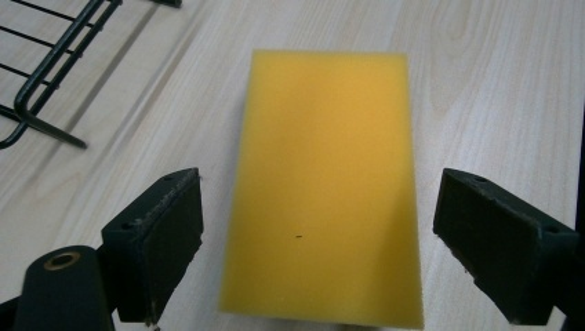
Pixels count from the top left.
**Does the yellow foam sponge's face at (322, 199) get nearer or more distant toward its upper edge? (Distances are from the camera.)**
more distant

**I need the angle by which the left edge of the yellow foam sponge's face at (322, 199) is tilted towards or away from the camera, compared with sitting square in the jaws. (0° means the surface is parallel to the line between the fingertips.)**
away from the camera by 2°

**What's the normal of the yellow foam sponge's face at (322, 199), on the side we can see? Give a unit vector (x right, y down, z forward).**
[-0.04, -0.33, -0.94]

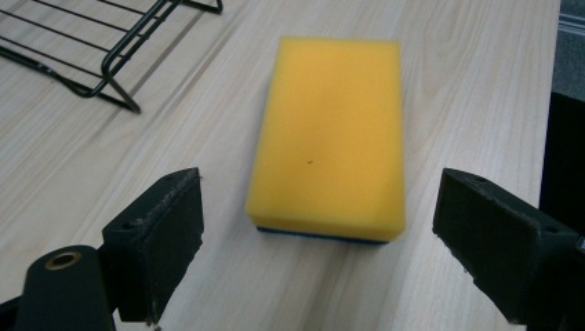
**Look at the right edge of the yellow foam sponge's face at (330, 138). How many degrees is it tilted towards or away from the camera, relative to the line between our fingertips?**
towards the camera by 3°

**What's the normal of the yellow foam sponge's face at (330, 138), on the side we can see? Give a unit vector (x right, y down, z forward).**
[-0.05, -0.43, -0.90]

